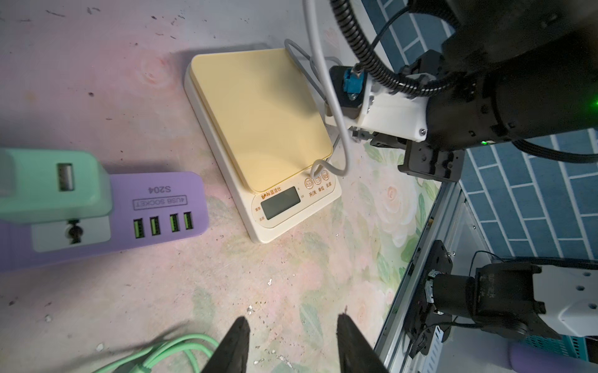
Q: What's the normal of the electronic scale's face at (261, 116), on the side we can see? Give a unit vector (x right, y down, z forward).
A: x=0.56, y=-0.18, z=-0.81
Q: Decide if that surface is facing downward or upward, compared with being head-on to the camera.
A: up
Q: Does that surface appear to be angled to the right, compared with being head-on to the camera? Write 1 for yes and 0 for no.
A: 1
